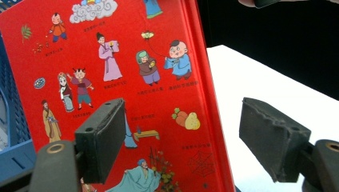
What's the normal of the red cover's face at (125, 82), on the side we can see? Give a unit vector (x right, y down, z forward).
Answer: [-0.30, 0.15, -0.94]
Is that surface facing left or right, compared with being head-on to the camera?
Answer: left
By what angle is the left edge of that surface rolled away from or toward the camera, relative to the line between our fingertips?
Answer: away by 18 degrees
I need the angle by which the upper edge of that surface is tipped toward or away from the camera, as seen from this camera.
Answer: toward by 6 degrees
